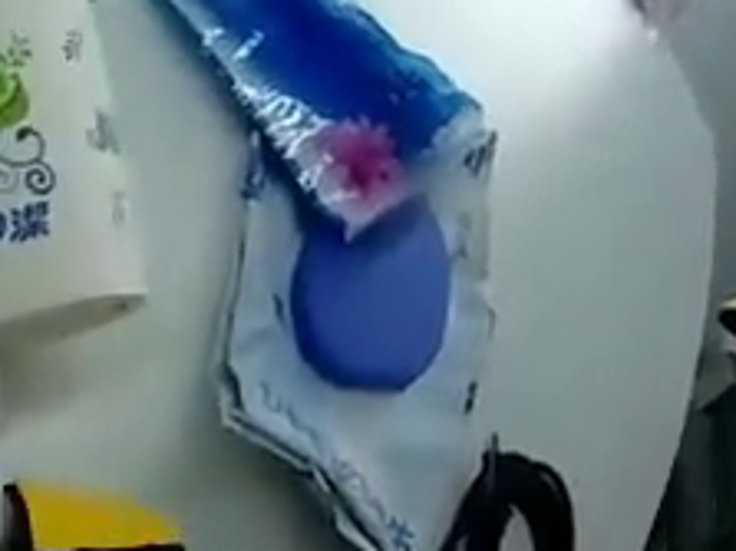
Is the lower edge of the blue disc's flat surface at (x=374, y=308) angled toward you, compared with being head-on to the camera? yes
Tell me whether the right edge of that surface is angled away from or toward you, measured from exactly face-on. away from me
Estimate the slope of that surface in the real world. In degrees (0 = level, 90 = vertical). 2°
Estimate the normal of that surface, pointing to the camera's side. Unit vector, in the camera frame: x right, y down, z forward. [0.71, -0.38, -0.60]
